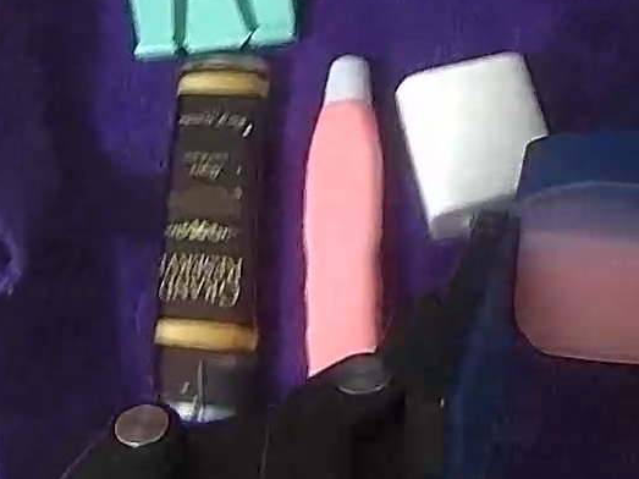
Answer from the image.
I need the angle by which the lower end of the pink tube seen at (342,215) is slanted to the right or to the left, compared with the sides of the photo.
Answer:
Left by 1 degree
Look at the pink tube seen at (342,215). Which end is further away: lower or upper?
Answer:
Upper
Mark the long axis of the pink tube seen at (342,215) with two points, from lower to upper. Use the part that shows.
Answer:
(342,374) and (350,57)
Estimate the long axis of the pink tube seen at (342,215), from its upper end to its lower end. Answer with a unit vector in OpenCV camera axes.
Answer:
[-0.05, 0.97, -0.23]
